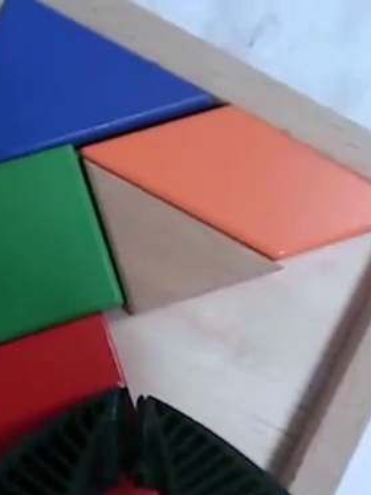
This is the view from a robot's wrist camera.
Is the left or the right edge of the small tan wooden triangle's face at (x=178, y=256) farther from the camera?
Right.
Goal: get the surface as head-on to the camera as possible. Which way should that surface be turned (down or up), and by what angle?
Turn it 5° down.
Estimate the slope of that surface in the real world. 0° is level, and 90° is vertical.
6°.
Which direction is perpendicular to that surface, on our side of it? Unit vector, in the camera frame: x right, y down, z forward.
[0.23, -0.10, -0.97]
